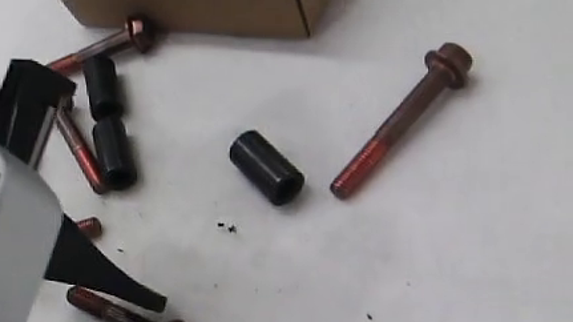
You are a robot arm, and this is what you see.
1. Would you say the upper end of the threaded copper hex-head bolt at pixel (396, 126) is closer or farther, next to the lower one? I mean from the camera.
farther
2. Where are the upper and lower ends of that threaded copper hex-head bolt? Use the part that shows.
(464, 48) and (335, 195)
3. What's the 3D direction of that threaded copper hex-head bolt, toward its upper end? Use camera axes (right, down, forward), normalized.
[0.64, -0.74, 0.22]
